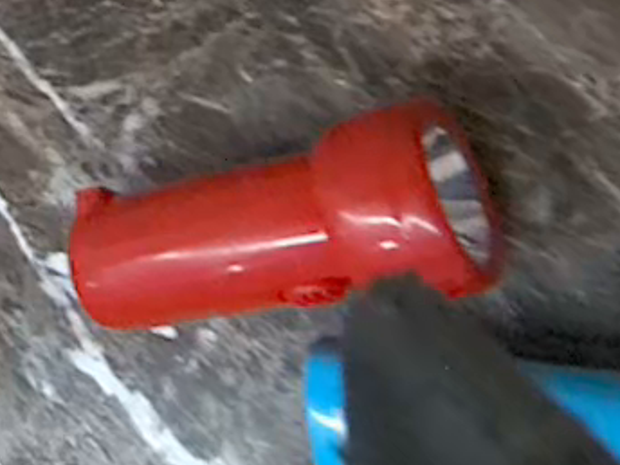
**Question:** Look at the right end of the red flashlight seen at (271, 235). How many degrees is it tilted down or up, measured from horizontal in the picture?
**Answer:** 14° up

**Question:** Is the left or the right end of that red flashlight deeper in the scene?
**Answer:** left

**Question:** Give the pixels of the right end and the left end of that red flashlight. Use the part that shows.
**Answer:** (485, 183) and (73, 284)

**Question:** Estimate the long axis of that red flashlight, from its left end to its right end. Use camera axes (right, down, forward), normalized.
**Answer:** (0.86, -0.26, -0.45)

